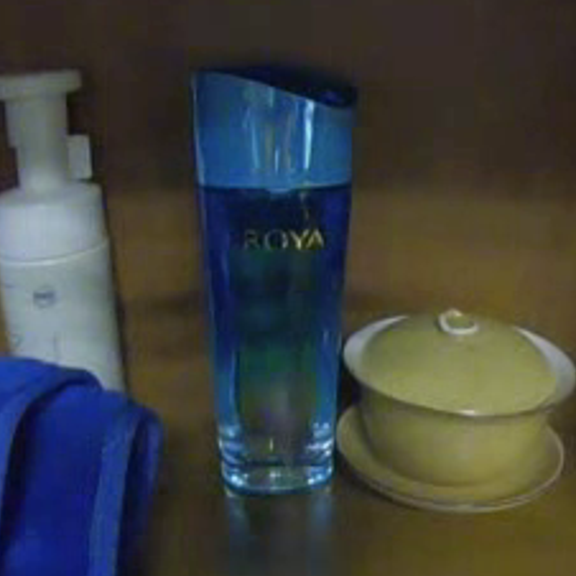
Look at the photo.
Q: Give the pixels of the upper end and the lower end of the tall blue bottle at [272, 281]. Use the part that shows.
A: [280, 69] and [269, 495]
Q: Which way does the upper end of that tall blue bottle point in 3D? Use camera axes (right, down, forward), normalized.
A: x=0.02, y=-0.92, z=-0.39
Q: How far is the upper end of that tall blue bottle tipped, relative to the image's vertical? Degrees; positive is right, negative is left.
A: 1
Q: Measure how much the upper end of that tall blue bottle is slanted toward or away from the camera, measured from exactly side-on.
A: Toward the camera by 25°
